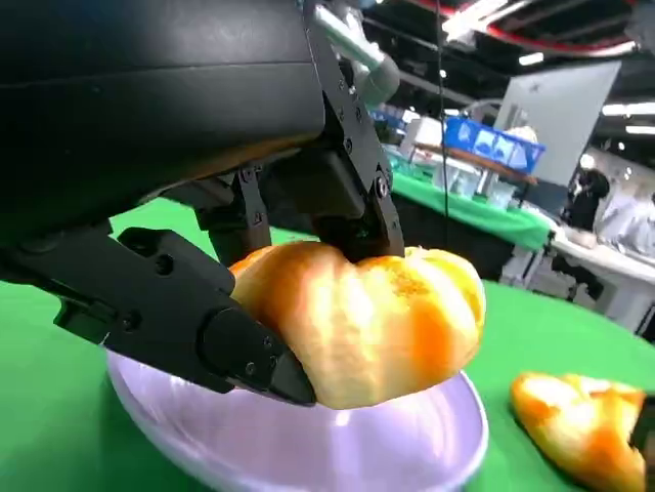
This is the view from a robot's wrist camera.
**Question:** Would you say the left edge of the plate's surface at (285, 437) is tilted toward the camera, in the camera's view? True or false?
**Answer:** True.

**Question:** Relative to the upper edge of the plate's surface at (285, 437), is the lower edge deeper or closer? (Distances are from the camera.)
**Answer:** Closer.

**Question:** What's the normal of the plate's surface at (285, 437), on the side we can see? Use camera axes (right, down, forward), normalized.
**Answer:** x=0.31, y=-0.91, z=-0.27

